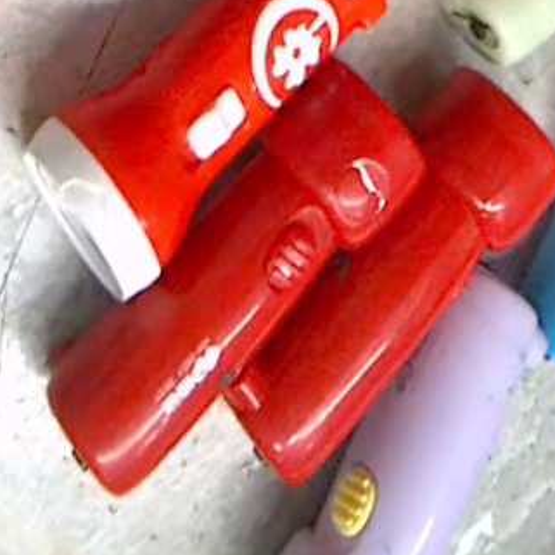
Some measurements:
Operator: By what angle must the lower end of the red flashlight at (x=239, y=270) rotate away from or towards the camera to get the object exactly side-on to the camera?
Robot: 0°
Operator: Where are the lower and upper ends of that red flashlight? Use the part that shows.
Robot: (x=77, y=456) and (x=383, y=102)
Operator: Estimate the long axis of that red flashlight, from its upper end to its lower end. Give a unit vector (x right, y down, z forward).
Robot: (-0.72, 0.69, -0.01)
